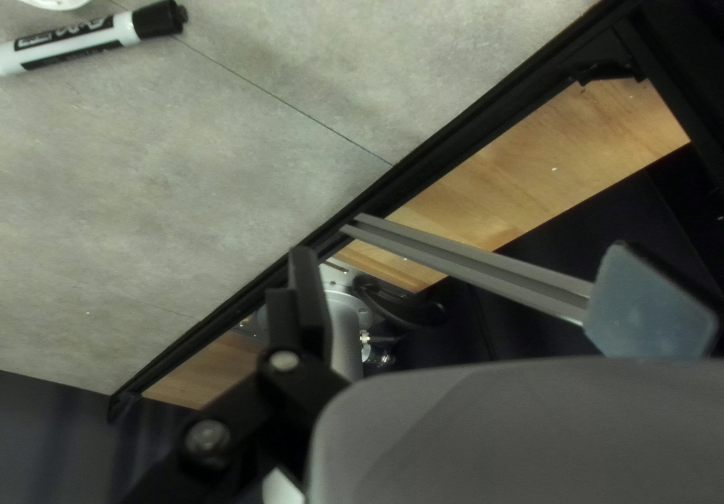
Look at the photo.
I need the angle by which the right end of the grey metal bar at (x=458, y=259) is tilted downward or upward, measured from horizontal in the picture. 19 deg down
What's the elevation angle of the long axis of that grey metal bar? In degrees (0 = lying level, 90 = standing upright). 43 deg
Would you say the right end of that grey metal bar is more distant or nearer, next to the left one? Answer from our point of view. nearer
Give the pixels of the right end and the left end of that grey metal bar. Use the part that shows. (x=590, y=306) and (x=345, y=219)
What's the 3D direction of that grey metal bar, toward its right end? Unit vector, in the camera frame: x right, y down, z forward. x=0.59, y=0.25, z=-0.77
